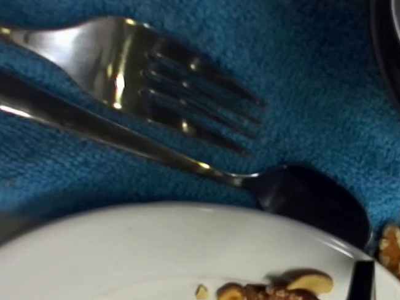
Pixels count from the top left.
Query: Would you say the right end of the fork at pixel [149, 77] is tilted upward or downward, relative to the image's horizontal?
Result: down
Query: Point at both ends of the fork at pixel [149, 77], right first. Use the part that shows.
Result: [261, 120] and [1, 20]
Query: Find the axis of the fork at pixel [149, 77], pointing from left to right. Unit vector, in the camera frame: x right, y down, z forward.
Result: x=0.95, y=0.32, z=-0.03
